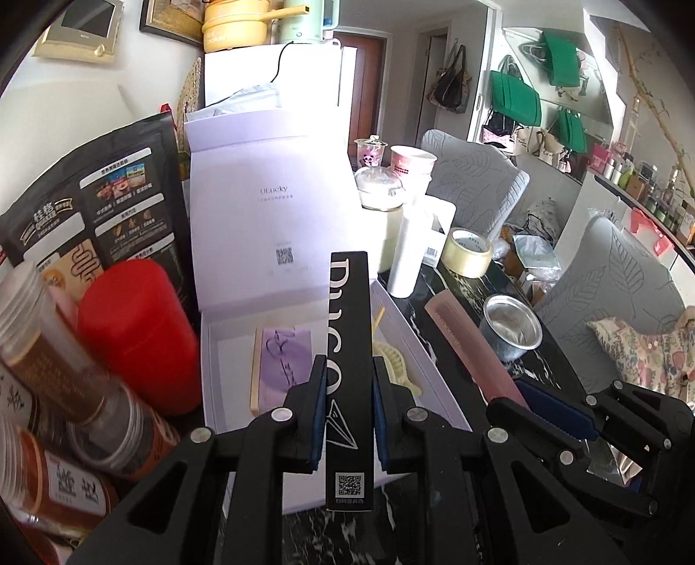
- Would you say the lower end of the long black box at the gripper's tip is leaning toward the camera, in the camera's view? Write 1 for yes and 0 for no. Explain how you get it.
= Ends: lower (346, 511); upper (352, 251)
Axis, upper to lower (right, down, forward): x=-0.02, y=0.84, z=-0.54
Result: 1
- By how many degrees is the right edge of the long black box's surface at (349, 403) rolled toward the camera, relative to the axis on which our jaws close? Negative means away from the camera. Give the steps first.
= Normal (right, down, forward): x=-0.02, y=-0.54, z=-0.84
Line between the fingertips: x=1.00, y=0.01, z=0.02
Result: 2
